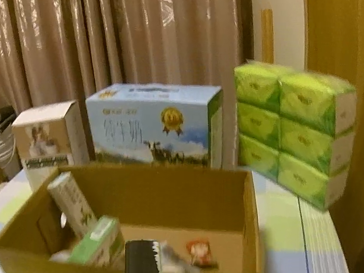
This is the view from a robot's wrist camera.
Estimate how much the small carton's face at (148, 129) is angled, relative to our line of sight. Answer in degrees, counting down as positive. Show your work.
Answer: Normal (right, down, forward): [-0.33, 0.35, -0.87]
Result: 22
